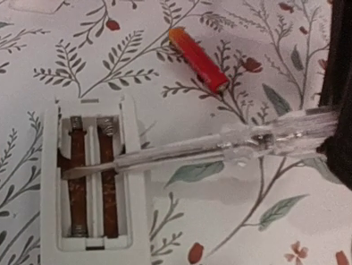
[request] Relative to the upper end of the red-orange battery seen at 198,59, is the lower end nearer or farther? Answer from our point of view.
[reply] Nearer
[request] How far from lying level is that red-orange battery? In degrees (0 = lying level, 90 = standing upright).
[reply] 1 degree
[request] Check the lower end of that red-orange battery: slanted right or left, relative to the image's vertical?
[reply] Right
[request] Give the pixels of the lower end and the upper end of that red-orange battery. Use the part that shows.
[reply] 223,90 and 171,28
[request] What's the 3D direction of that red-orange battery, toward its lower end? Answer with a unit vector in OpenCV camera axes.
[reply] (0.48, 0.78, -0.39)
